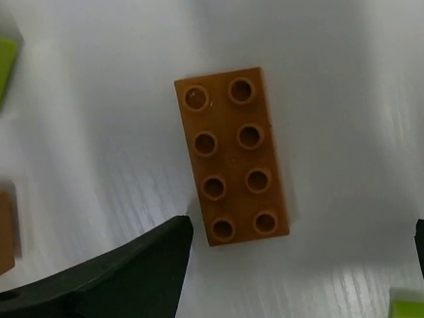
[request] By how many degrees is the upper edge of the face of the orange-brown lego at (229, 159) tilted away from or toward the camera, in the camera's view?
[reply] Toward the camera by 8°.
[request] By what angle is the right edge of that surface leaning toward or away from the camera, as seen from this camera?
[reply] Toward the camera by 10°.
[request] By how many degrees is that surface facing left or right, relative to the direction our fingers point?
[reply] Right by 2°.
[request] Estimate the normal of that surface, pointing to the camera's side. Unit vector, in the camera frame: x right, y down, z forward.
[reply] [-0.21, 0.13, -0.97]
